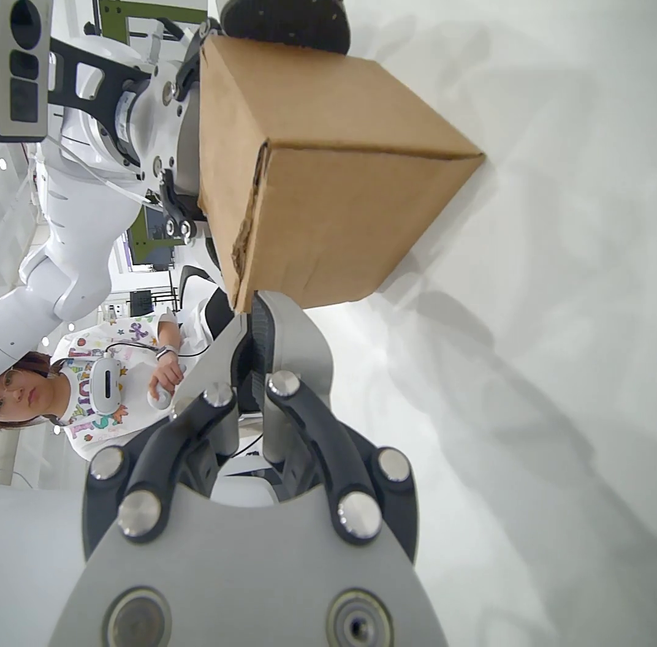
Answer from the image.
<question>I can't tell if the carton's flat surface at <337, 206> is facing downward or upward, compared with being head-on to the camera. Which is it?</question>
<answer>Downward.</answer>
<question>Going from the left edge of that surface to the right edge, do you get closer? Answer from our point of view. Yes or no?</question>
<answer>No.</answer>
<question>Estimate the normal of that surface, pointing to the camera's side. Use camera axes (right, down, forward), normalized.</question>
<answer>x=0.41, y=0.83, z=-0.38</answer>
